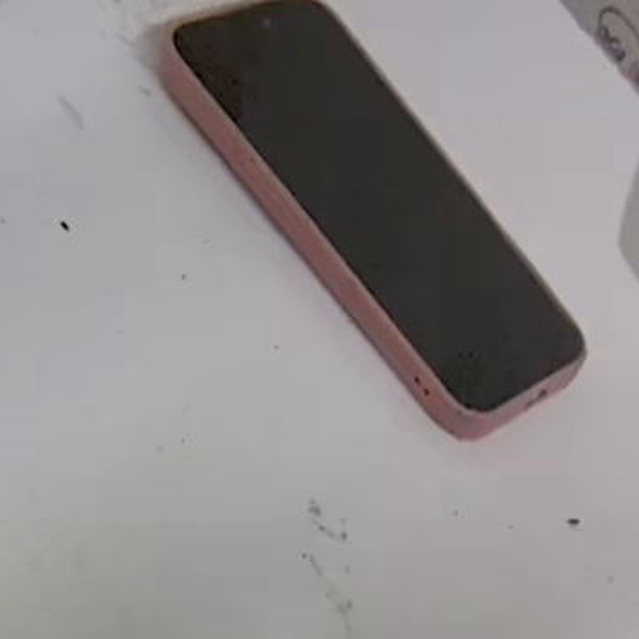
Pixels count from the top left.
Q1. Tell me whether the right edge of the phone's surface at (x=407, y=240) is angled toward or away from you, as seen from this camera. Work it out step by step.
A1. Normal (right, down, forward): x=0.32, y=-0.69, z=-0.65
Result: away

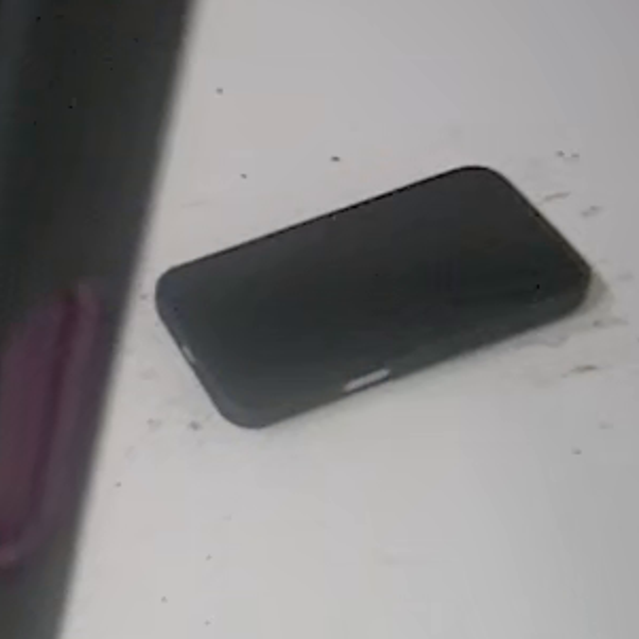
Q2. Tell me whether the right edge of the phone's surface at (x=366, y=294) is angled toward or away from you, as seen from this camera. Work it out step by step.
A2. Normal (right, down, forward): x=0.14, y=-0.65, z=-0.75
Result: away

